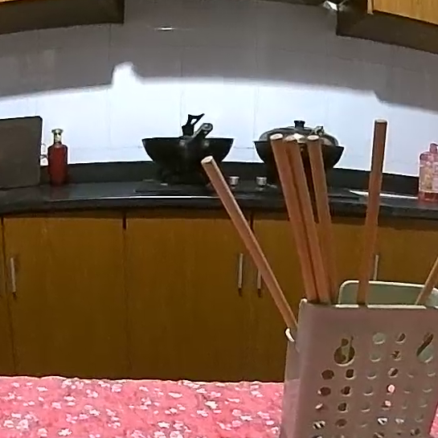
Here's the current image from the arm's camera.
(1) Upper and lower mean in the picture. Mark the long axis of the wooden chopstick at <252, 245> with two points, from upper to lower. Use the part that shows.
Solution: <205, 158> and <297, 333>
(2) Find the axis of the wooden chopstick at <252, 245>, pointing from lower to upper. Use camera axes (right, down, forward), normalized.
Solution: [-0.43, -0.78, -0.46]
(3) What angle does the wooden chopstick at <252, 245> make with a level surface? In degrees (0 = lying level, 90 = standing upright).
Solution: 54°.
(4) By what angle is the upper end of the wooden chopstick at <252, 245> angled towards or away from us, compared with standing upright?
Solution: Towards by 27°.
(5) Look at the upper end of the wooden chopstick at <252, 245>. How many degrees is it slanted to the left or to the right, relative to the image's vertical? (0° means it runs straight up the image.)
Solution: Left by 28°.
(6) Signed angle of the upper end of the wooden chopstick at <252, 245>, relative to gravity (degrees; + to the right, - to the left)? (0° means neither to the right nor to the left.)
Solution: -28
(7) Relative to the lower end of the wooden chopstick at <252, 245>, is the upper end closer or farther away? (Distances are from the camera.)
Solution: Closer.
